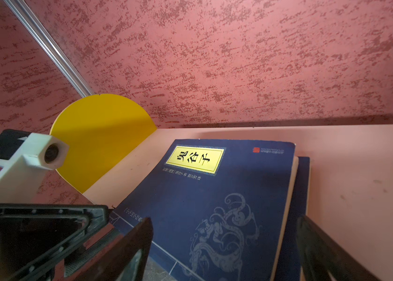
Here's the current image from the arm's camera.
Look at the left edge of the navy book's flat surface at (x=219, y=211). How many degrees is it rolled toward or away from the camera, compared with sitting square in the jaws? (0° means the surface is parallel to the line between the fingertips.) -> 23° away from the camera.
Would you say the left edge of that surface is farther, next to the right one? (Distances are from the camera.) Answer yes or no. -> Yes.
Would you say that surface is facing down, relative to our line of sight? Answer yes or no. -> No.
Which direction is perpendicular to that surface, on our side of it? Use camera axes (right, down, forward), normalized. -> [-0.48, -0.70, -0.53]
